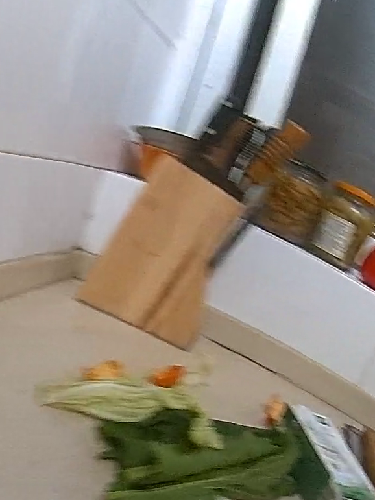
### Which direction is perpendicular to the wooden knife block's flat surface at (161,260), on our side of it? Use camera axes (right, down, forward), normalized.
x=-0.17, y=0.09, z=-0.98

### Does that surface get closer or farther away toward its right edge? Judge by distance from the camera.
closer

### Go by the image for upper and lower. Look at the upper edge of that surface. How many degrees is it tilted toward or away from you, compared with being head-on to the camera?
6 degrees toward me

